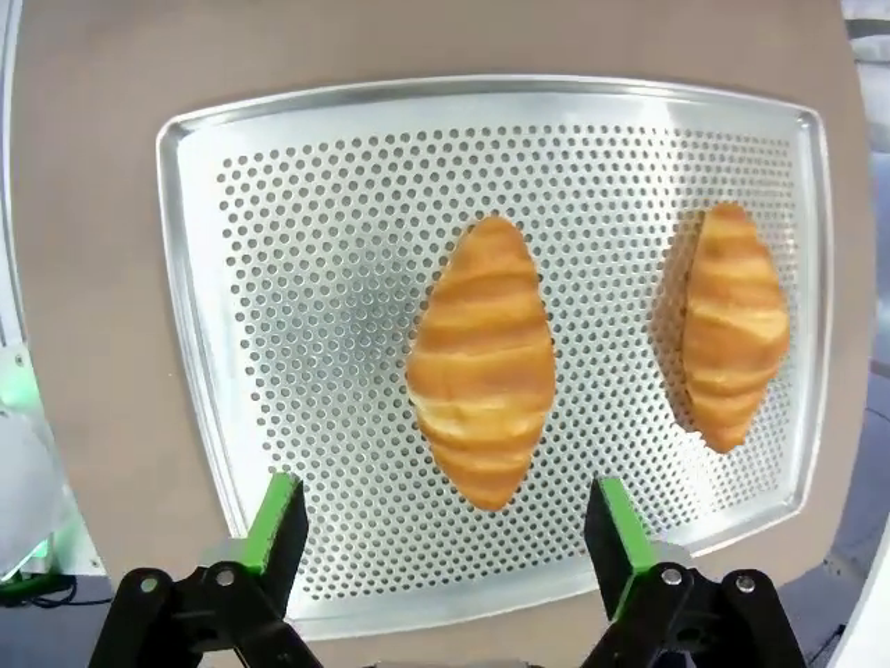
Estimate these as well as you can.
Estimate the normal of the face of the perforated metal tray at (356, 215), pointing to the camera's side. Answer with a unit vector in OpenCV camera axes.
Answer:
(0.15, 0.18, -0.97)
